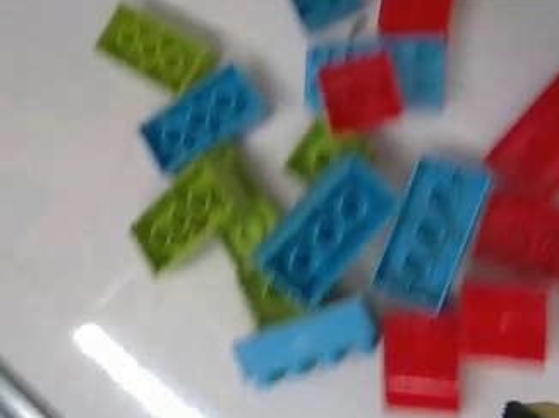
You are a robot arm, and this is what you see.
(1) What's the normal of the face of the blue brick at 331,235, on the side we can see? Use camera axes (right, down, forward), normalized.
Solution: x=0.11, y=0.00, z=-0.99
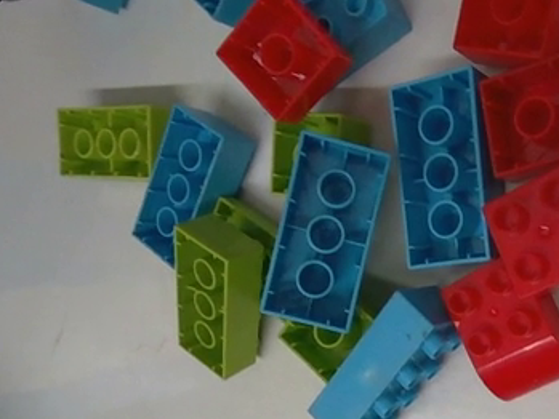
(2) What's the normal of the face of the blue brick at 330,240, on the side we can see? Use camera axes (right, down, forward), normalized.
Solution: x=-0.31, y=-0.13, z=-0.94
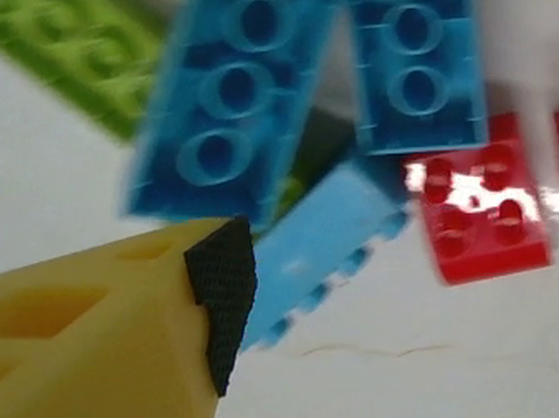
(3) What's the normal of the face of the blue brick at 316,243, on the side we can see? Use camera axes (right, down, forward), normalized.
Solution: x=-0.29, y=0.48, z=-0.83
